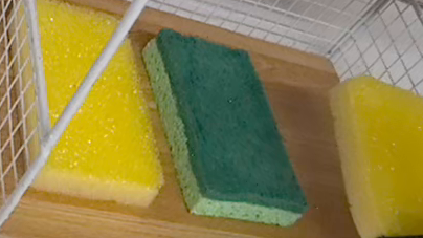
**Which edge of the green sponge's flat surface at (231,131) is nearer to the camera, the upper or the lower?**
lower

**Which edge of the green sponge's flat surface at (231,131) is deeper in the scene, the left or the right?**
right

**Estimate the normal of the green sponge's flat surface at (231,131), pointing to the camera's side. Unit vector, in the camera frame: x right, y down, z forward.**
x=0.54, y=-0.62, z=-0.57

